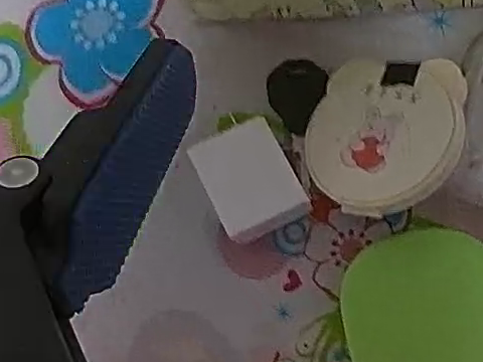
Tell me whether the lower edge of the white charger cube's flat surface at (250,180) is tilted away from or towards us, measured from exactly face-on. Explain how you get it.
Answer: Normal (right, down, forward): x=-0.17, y=-0.23, z=-0.96
Result: Towards.
